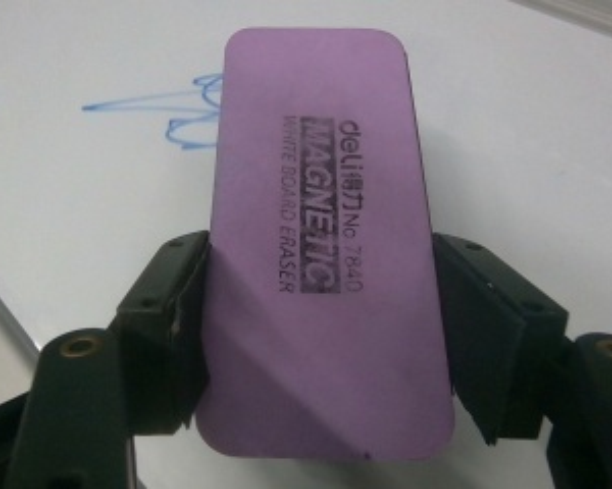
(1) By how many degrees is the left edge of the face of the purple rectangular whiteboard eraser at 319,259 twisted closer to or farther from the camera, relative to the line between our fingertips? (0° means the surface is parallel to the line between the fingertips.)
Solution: farther from the camera by 2 deg
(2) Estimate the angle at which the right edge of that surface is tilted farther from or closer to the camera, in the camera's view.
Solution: farther from the camera by 4 deg
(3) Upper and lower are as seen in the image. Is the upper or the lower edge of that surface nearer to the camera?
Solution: the lower edge
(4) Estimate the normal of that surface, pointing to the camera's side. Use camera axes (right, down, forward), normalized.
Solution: (0.03, -0.33, -0.94)
